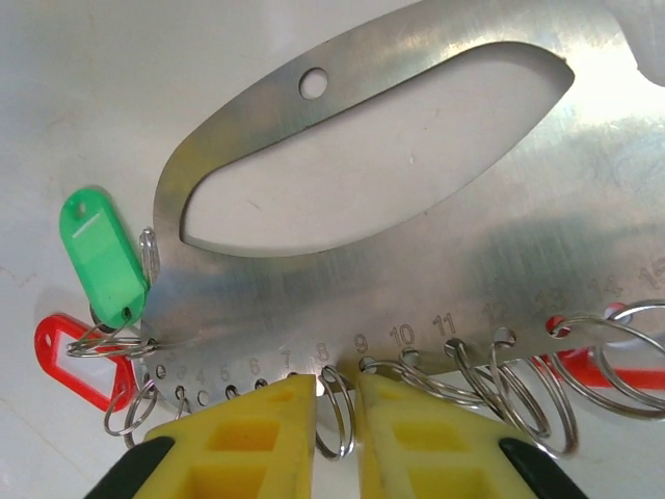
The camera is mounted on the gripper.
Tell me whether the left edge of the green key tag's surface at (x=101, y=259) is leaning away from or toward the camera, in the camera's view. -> away
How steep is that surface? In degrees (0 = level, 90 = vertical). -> 4 degrees
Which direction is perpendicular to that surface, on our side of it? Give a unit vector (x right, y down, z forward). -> [-0.30, 0.01, -0.95]
